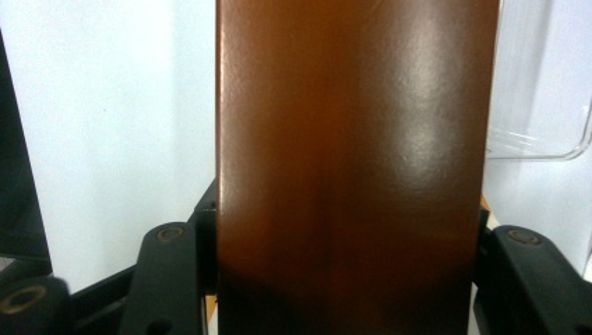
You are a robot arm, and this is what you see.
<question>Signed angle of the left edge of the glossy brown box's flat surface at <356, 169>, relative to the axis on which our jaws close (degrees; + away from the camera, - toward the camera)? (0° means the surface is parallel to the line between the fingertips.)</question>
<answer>2</answer>
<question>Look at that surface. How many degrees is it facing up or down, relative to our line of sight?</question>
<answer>9 degrees down</answer>
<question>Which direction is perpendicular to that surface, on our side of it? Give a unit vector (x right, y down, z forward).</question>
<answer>(-0.03, 0.14, -0.99)</answer>
